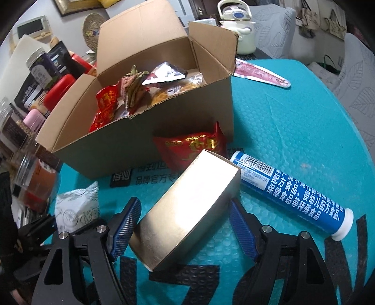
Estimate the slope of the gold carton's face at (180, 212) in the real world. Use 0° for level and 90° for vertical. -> 1°.
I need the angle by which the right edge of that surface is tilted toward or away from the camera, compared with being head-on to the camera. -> Toward by 18°.
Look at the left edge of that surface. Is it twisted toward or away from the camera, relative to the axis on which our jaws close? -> Away.
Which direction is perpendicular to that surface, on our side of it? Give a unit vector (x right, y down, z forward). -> x=-0.27, y=-0.54, z=-0.80
